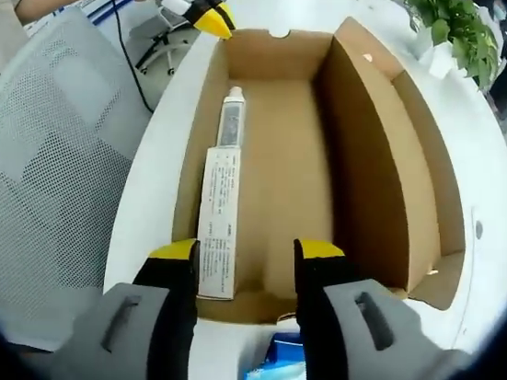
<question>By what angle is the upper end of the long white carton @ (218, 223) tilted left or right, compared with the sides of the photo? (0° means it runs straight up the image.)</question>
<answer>2° right</answer>
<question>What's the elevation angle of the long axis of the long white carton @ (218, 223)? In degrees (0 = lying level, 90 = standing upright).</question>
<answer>0°</answer>
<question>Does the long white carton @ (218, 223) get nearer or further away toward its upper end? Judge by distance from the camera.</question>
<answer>further away</answer>
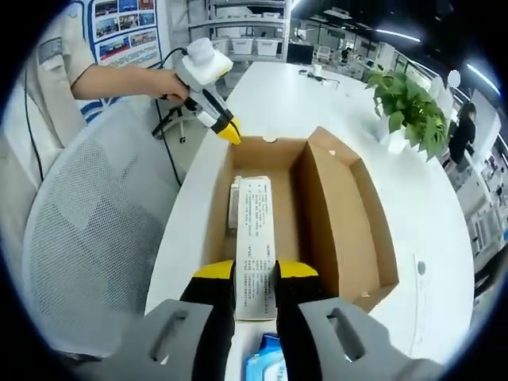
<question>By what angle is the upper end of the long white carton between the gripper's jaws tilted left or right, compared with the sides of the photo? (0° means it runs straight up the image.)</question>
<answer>1° right</answer>
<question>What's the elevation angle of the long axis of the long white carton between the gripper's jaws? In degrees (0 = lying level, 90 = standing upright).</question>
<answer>3°</answer>
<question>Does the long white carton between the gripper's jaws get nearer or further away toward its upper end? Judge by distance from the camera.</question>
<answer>further away</answer>
